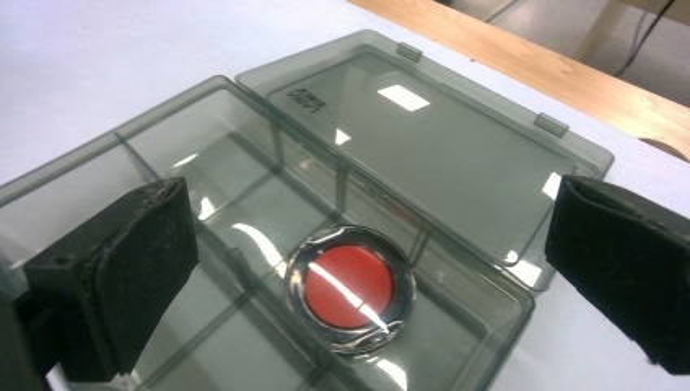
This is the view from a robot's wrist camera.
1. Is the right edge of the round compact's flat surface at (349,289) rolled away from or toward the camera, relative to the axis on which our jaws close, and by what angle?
2° away from the camera
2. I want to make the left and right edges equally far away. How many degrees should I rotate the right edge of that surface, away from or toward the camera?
Turn it 4° toward the camera
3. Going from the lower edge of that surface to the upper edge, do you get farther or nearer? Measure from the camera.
Farther
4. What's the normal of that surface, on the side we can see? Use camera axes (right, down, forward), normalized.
[0.05, -0.60, -0.80]
